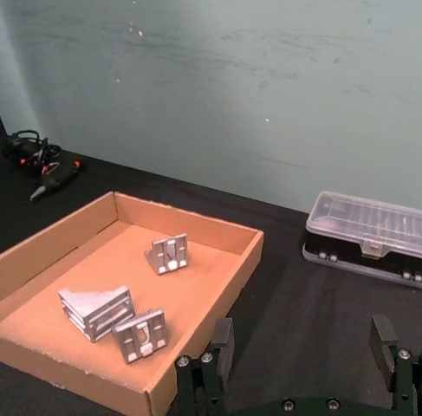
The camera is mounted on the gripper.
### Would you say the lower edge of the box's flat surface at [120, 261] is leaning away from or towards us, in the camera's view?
towards

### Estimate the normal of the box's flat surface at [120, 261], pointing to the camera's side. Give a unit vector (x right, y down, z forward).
x=0.00, y=-0.86, z=-0.51

